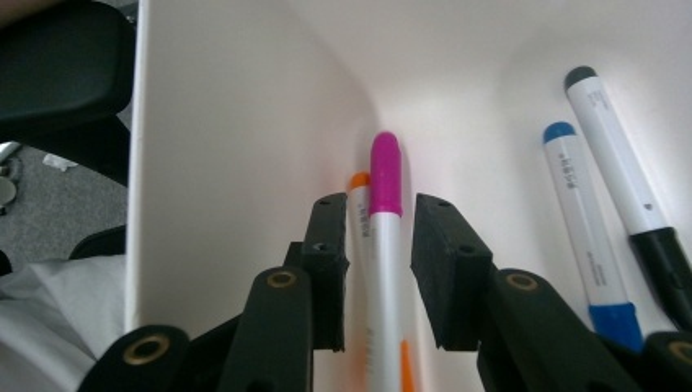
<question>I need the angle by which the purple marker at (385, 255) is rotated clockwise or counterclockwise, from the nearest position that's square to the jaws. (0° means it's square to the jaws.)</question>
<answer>3 deg clockwise</answer>
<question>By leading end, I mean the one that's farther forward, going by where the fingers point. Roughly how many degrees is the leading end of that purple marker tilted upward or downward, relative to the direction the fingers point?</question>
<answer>53 deg upward</answer>
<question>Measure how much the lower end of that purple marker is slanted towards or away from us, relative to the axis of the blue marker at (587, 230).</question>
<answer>4 deg towards us</answer>
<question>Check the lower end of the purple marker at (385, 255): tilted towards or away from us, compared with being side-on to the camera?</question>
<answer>towards us</answer>
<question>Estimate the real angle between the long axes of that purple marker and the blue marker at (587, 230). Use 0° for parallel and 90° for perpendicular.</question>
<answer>8 deg</answer>
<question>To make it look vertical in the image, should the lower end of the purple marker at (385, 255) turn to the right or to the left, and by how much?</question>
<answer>0 deg</answer>
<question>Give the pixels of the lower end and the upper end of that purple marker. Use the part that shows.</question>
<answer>(384, 391) and (385, 133)</answer>
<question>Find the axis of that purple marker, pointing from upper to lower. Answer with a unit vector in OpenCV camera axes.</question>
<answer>(-0.04, 0.94, -0.33)</answer>
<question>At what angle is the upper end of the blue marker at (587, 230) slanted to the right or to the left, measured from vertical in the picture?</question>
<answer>16 deg to the left</answer>
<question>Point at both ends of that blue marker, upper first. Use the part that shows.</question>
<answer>(557, 122) and (623, 351)</answer>
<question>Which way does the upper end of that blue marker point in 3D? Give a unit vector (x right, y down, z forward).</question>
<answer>(-0.09, -0.95, 0.28)</answer>
